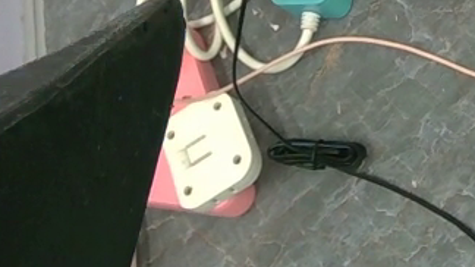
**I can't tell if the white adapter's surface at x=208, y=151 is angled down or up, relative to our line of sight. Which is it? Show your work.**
Normal (right, down, forward): x=-0.45, y=-0.24, z=-0.86
Result: Up

